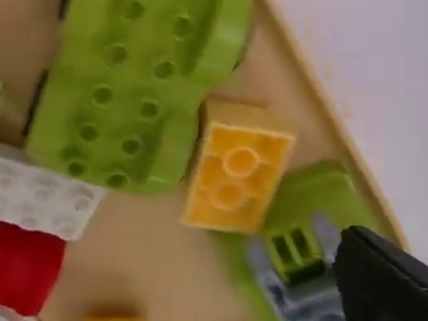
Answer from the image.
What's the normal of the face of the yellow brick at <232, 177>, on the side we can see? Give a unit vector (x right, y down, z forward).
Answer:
x=0.18, y=0.50, z=-0.85
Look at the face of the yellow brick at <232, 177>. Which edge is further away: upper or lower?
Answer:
the lower edge
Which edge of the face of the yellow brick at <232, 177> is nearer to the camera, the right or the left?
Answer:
the left edge
